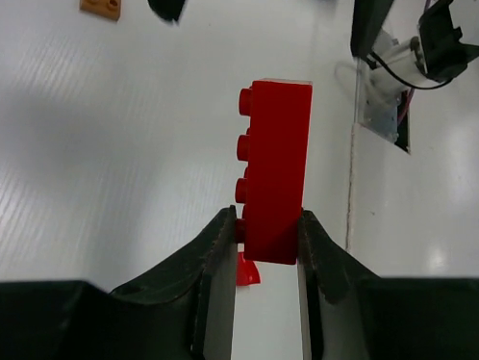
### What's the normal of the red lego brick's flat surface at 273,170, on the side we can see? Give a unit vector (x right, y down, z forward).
[-0.21, 0.26, -0.94]

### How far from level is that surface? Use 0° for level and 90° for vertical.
53 degrees

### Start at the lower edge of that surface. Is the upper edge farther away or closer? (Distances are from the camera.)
Closer

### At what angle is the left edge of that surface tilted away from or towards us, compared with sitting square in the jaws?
6 degrees away from us

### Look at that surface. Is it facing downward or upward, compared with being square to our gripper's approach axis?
Upward

